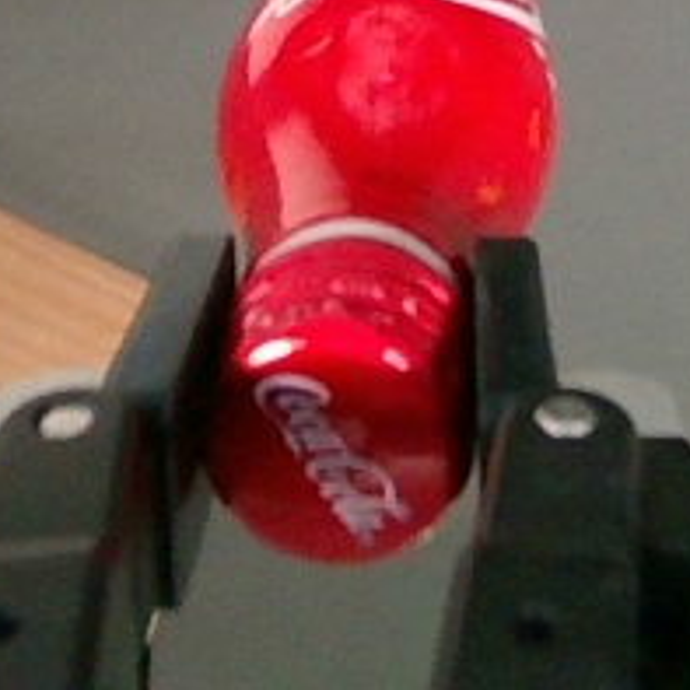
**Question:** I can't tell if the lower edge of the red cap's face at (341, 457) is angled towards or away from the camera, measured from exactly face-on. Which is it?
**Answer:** away

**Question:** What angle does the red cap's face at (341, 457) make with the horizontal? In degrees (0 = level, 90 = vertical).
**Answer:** 6 deg

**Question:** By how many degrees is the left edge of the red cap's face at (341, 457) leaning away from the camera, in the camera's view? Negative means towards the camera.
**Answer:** 2

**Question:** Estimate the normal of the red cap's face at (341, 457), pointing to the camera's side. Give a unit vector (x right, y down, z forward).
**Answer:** [-0.03, 0.61, -0.79]

